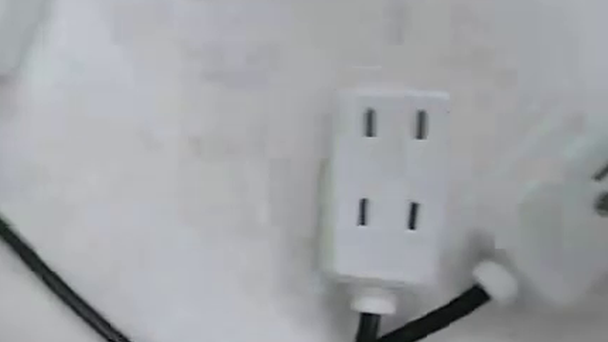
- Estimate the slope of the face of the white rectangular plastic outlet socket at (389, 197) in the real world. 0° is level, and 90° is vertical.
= 7°
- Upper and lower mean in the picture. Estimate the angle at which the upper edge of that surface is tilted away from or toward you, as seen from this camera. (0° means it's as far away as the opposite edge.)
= 5° away
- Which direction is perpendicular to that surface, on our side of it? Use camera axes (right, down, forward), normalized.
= [0.06, -0.12, -0.99]
